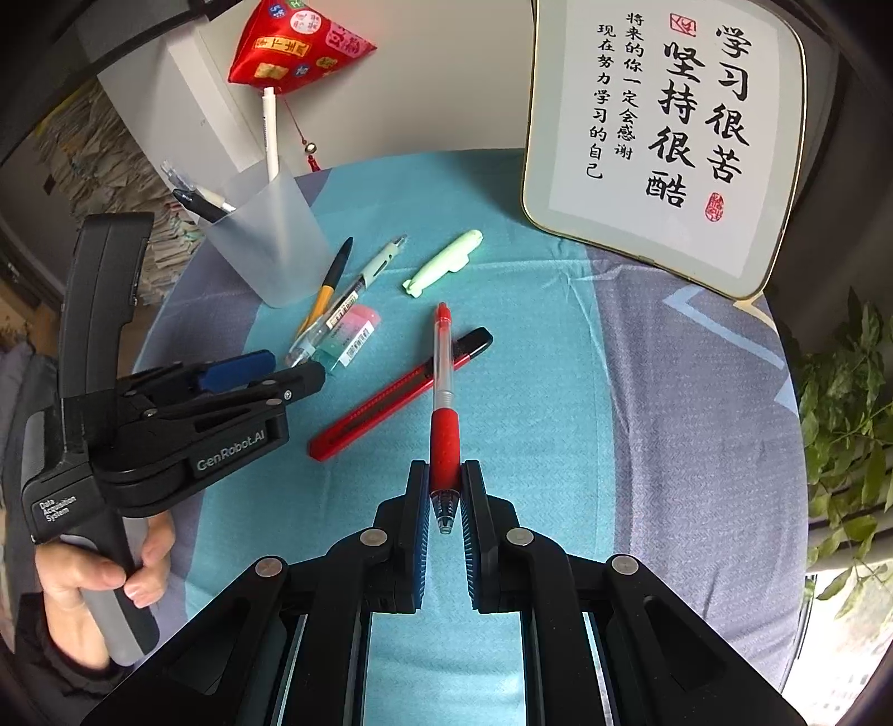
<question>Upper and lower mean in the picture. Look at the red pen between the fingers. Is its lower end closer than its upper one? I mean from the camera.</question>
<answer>Yes.</answer>
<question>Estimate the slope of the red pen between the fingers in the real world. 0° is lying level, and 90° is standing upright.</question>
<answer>23°.</answer>
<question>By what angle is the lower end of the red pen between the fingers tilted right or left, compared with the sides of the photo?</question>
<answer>1° right.</answer>
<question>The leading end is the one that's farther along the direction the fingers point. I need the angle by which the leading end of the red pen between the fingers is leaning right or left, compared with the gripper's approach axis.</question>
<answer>1° left.</answer>
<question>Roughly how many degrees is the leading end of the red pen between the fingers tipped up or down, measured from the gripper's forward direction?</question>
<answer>26° up.</answer>
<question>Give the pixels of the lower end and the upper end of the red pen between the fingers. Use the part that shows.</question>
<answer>(x=446, y=534) and (x=442, y=302)</answer>
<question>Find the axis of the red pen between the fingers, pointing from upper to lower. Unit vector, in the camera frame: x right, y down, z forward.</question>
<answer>[0.02, 0.62, -0.79]</answer>
